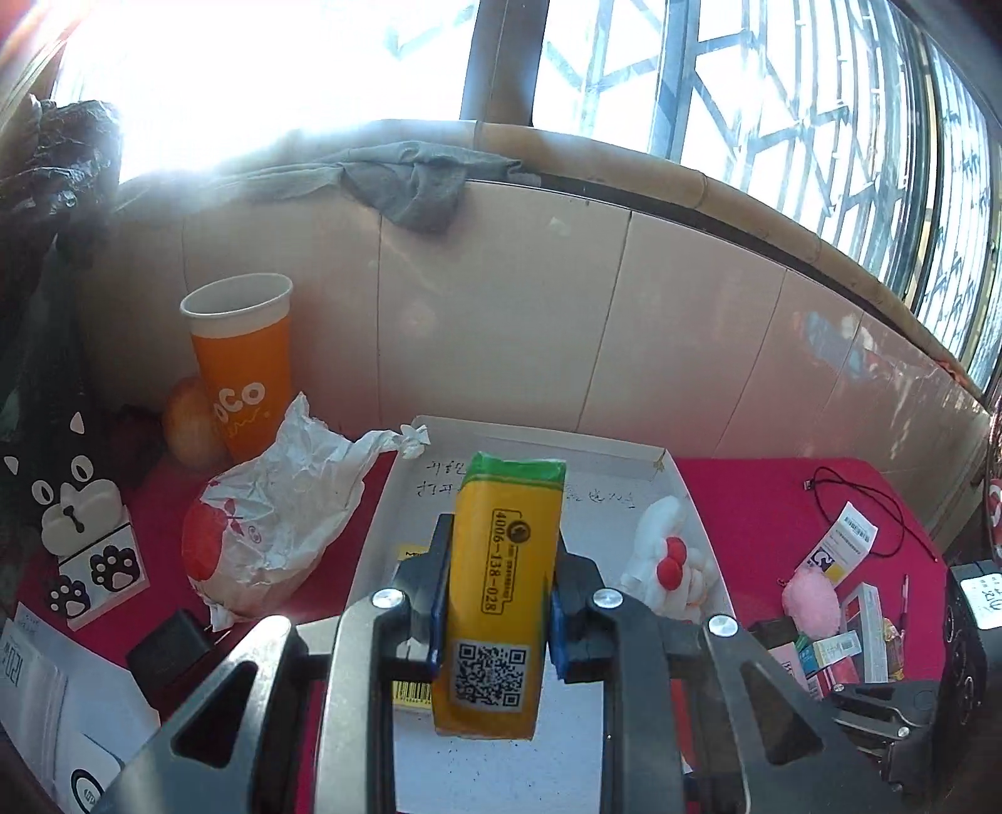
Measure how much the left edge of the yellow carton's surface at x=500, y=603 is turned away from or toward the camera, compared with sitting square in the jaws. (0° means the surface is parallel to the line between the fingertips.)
Toward by 2 deg.
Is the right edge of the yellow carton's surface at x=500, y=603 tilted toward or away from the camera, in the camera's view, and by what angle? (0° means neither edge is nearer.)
Away by 4 deg.
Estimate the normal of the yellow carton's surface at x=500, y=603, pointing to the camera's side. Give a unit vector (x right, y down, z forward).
(0.06, -0.38, -0.92)
